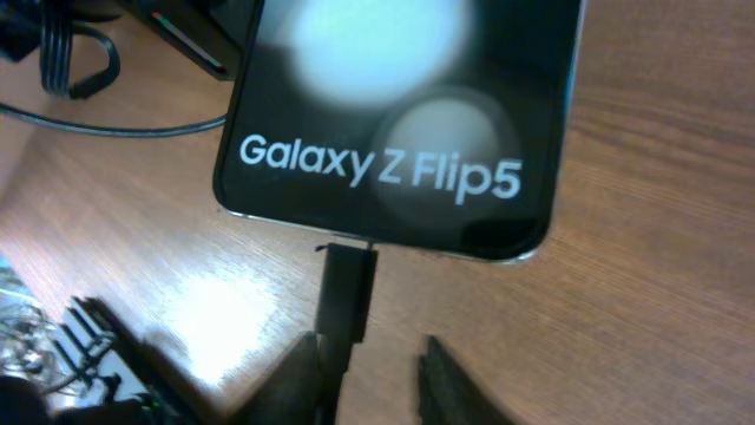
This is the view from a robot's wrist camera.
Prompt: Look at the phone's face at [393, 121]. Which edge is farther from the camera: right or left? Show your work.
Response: Normal (right, down, forward): (-0.27, -0.18, -0.95)
Result: left

